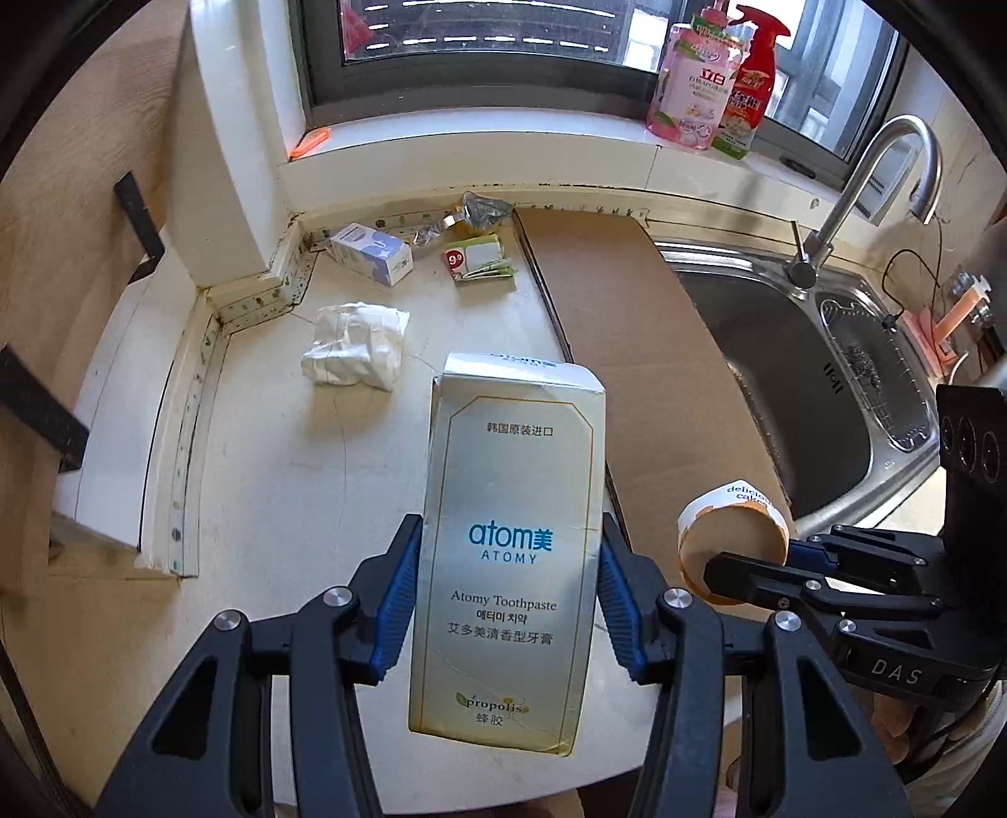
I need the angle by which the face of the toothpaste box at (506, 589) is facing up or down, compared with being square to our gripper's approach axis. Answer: 31 deg up
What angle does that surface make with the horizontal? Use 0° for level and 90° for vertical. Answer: 12 deg
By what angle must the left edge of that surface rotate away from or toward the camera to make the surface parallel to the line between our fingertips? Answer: turn it 3 deg toward the camera
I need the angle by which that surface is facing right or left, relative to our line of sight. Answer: 2 deg left
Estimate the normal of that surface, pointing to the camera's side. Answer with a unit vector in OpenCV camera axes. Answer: x=-0.03, y=-0.32, z=-0.95
